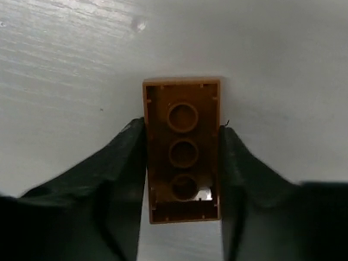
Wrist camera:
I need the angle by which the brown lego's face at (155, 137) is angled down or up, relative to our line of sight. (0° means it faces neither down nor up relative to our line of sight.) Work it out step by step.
Normal (right, down, forward): x=-0.01, y=0.27, z=-0.96
Result: 17° down

